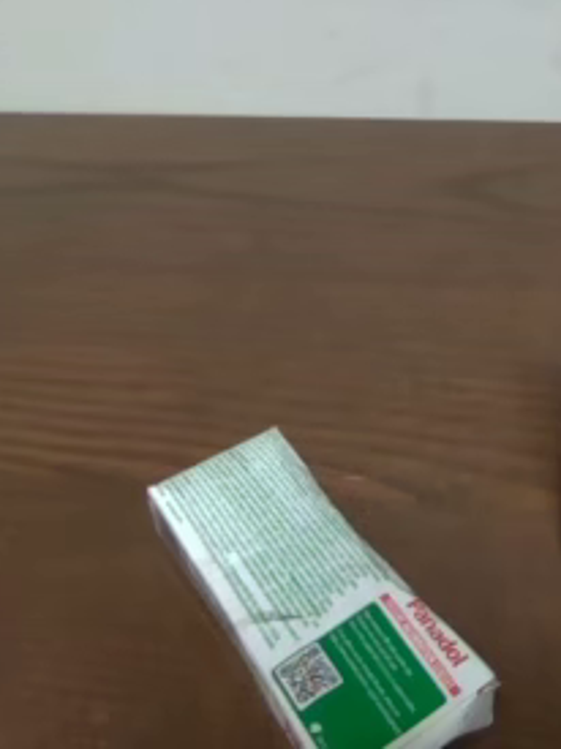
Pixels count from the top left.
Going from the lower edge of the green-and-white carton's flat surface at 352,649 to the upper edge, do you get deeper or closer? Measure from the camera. deeper
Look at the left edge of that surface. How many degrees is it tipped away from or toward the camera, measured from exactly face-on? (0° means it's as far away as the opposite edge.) away from the camera by 5°
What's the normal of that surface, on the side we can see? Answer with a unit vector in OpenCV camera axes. [-0.12, -0.68, -0.72]
